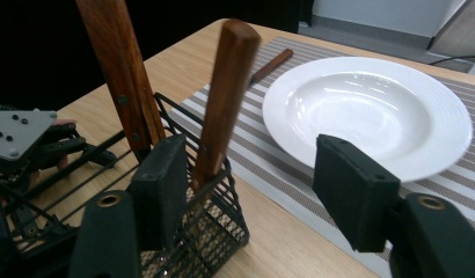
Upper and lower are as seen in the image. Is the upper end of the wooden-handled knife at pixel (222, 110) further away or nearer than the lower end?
Nearer.

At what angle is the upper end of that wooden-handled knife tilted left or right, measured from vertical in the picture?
14° right.

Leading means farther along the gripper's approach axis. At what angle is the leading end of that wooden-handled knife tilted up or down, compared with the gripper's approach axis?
66° down.

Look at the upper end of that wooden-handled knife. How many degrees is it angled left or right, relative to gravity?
22° right.

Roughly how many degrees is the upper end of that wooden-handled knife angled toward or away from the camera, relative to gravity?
1° toward.

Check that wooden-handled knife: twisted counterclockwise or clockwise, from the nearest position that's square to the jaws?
Clockwise.

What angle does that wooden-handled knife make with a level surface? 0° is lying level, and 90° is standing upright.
68°.

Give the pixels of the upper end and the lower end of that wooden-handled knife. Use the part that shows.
(244, 21) and (202, 193)

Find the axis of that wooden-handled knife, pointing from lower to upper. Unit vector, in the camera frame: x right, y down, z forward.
[0.24, -0.73, -0.65]

